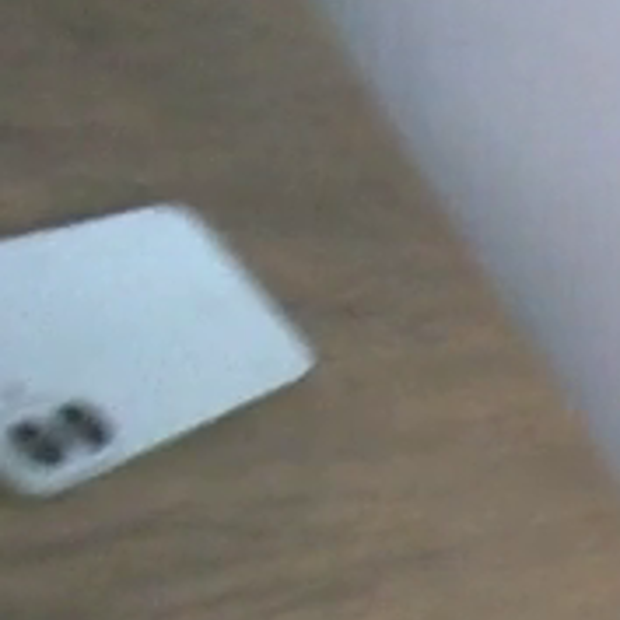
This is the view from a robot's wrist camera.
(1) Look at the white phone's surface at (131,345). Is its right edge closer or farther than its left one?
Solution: farther
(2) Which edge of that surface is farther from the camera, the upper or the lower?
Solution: the upper edge
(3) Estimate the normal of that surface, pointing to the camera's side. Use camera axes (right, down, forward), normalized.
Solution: x=0.63, y=-0.56, z=-0.54
